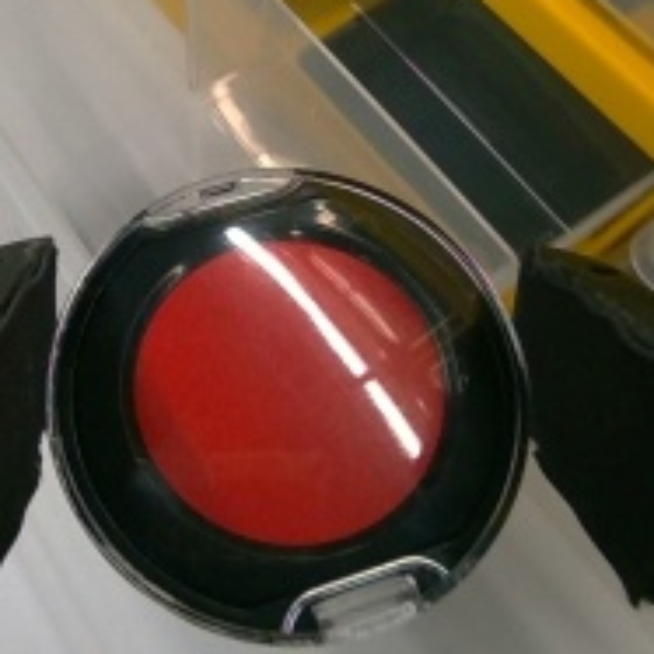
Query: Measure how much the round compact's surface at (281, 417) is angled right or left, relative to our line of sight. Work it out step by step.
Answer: Normal (right, down, forward): (0.13, -0.24, -0.96)
Result: 4° right
